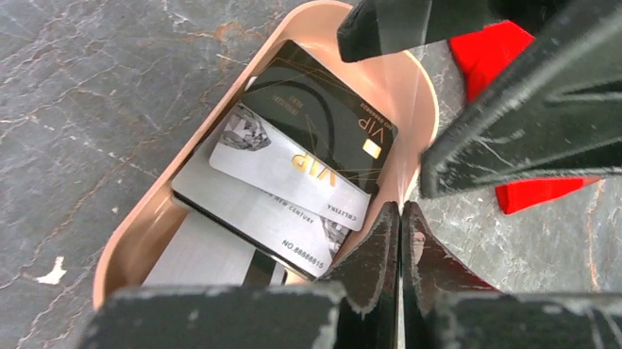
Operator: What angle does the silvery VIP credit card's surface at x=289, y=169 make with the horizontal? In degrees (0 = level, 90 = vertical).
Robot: 2 deg.
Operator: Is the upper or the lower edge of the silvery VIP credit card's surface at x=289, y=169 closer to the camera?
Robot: Lower.
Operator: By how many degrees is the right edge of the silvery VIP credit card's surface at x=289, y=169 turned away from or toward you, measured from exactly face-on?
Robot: Away by 21 deg.
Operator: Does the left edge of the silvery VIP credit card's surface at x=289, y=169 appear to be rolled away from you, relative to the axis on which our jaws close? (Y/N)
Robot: N
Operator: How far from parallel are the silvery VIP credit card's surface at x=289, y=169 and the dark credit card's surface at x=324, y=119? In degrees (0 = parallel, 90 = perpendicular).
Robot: 4 deg.
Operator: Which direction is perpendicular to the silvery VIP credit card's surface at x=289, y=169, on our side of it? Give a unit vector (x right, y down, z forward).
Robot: (0.40, -0.19, -0.90)
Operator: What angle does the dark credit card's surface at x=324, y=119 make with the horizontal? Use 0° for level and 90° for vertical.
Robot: 6 deg.
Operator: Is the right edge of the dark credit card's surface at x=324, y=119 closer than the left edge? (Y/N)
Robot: N
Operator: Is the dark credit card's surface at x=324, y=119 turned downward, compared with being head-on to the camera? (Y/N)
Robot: N
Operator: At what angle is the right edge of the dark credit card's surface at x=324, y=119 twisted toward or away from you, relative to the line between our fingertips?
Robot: Away by 38 deg.
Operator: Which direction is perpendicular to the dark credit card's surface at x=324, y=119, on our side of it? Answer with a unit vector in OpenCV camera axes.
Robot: (0.43, -0.25, -0.87)
